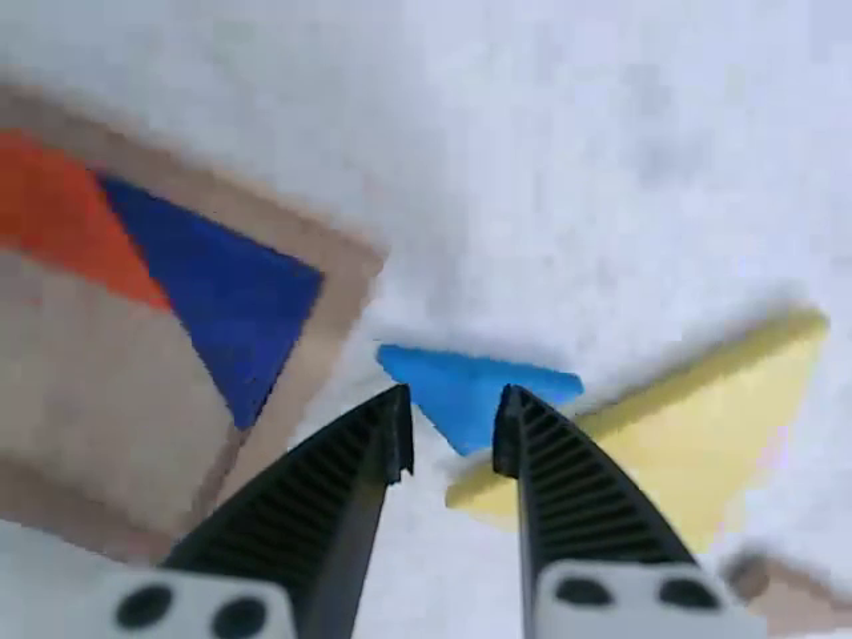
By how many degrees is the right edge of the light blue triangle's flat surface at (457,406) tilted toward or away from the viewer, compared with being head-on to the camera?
2 degrees toward.
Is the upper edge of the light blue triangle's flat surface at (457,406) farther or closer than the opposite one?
Closer.
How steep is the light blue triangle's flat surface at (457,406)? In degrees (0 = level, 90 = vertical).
2 degrees.
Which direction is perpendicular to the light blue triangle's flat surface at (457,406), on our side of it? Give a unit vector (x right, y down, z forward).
(-0.07, 0.45, -0.89)
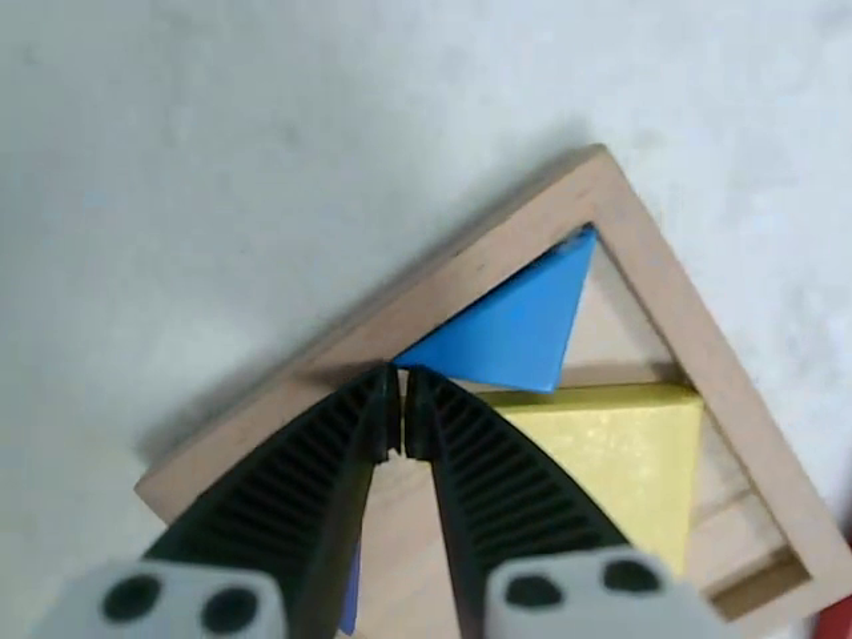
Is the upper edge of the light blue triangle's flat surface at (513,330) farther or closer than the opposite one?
Closer.
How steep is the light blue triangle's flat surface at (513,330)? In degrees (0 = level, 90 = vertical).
1 degree.
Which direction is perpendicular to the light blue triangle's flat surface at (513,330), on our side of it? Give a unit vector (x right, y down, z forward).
(-0.01, 0.32, -0.95)
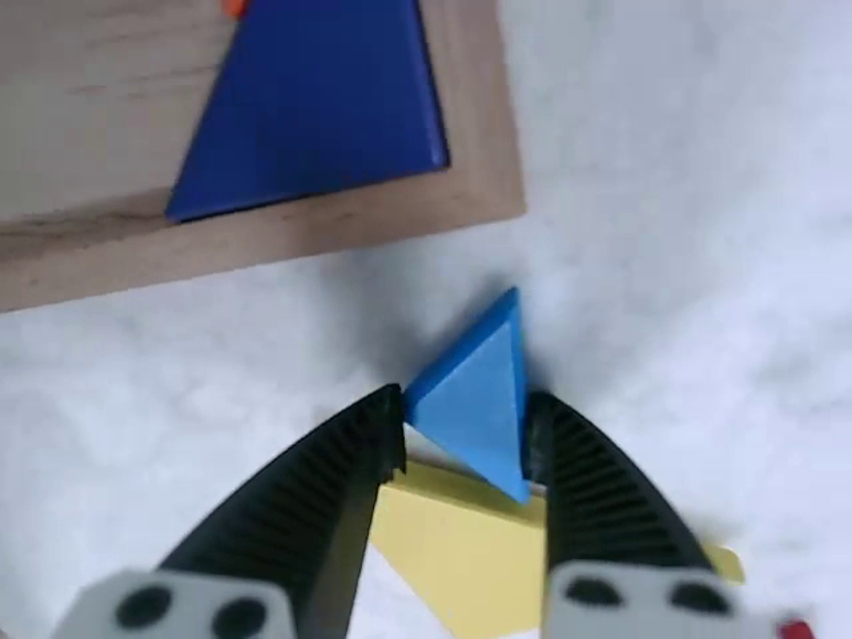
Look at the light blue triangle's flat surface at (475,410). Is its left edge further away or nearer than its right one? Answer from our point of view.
Further away.
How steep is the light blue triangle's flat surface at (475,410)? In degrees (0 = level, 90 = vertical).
2 degrees.
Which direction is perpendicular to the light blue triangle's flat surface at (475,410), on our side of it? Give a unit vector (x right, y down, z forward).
(-0.19, 0.52, -0.83)
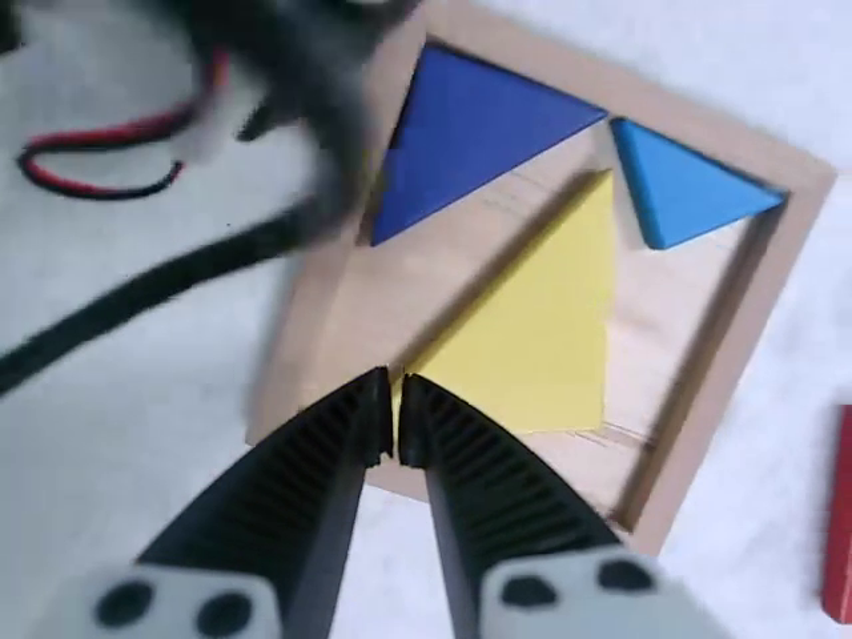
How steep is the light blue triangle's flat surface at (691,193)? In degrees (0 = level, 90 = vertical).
1 degree.
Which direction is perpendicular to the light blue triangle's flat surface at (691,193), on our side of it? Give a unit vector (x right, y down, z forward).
(0.03, 0.15, -0.99)
